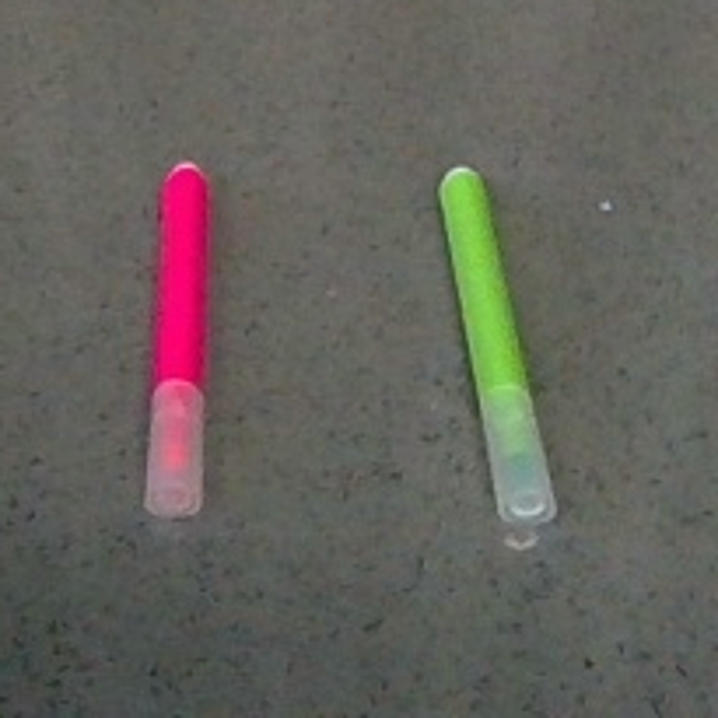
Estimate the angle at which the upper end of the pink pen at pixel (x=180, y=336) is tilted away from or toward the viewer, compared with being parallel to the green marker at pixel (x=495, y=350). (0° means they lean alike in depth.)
1° toward the viewer
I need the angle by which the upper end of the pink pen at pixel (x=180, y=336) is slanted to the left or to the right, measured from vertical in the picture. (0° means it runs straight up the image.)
3° to the right
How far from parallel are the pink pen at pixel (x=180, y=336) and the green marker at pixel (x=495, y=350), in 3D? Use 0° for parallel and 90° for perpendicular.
2°
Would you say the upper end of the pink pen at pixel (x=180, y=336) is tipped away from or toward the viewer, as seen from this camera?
away from the viewer
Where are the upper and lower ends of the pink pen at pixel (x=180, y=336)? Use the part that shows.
(x=189, y=166) and (x=170, y=517)
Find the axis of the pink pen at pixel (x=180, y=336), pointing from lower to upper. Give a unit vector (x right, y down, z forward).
[-0.05, -0.78, 0.62]
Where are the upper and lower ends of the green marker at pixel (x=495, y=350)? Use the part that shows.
(x=456, y=169) and (x=537, y=546)
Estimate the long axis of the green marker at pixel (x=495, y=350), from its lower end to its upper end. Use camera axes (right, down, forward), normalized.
[-0.07, -0.77, 0.63]
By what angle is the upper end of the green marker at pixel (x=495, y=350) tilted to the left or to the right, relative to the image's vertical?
12° to the left
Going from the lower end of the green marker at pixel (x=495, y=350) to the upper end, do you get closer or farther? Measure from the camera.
farther
